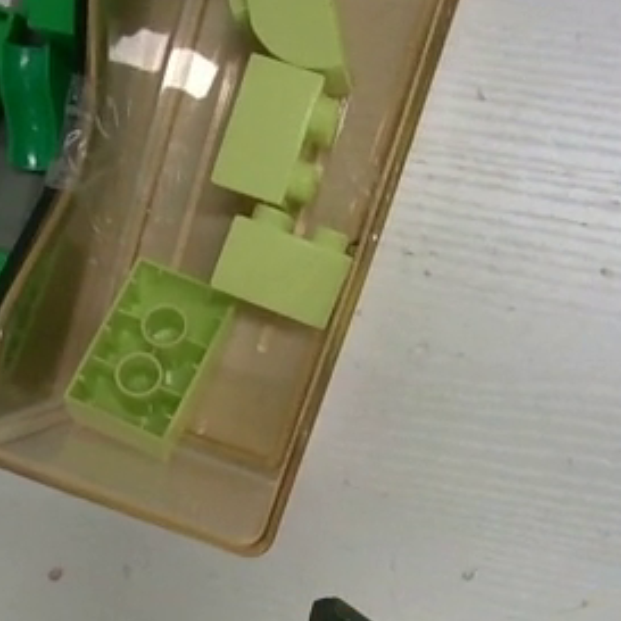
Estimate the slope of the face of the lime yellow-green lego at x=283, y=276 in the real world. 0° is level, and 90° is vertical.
4 degrees.
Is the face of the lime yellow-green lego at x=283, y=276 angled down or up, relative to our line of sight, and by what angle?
Up by 3 degrees.
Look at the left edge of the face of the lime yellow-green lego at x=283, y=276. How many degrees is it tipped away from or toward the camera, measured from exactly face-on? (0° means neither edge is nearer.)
Away from the camera by 4 degrees.
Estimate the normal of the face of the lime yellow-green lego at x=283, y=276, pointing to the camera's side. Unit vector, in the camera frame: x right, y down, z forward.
(-0.04, -0.01, -1.00)
